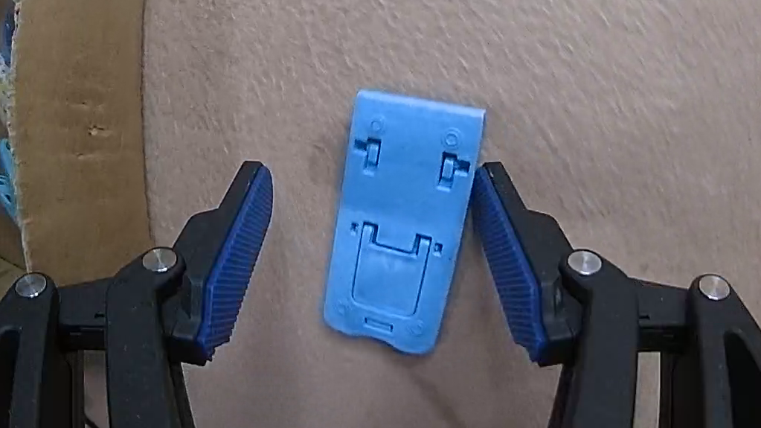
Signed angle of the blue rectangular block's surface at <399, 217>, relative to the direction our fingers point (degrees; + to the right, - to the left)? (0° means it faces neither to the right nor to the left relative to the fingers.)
-20

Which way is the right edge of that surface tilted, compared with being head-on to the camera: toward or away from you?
toward

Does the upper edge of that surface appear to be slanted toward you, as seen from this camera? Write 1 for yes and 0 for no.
1

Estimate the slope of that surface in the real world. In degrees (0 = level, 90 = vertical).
5°

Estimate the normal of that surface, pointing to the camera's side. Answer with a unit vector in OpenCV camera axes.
x=-0.31, y=0.29, z=-0.91

